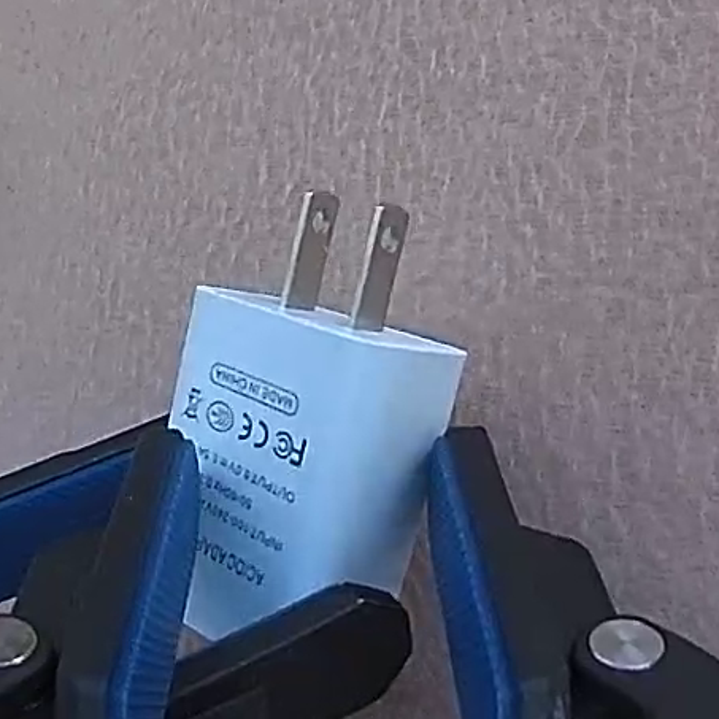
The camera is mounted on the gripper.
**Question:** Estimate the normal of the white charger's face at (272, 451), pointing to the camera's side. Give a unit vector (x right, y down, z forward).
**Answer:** (-0.59, 0.04, -0.81)

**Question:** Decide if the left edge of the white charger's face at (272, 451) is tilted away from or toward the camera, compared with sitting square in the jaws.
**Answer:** away

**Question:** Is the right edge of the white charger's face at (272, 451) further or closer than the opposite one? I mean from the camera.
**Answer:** closer

